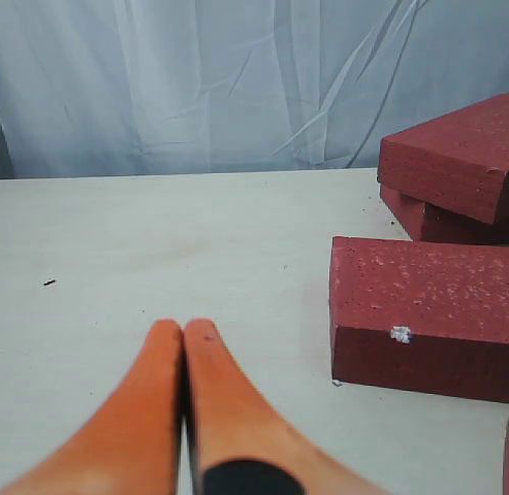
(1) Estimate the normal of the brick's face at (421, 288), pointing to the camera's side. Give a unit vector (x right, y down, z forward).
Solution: [0.02, -0.85, -0.52]
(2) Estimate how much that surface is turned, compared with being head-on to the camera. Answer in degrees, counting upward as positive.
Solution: 56
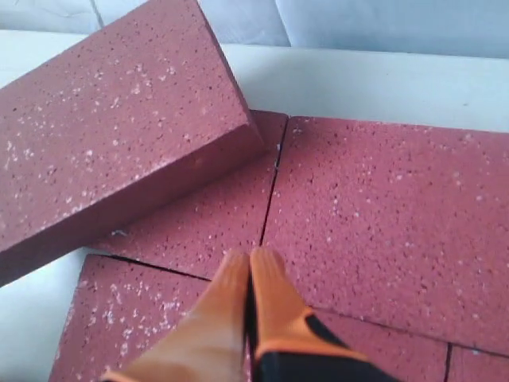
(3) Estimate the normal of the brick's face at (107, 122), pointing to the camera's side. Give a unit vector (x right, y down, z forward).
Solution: [-0.29, -0.25, -0.92]
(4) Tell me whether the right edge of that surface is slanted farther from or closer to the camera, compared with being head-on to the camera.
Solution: closer
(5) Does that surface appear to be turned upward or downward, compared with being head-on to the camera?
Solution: up
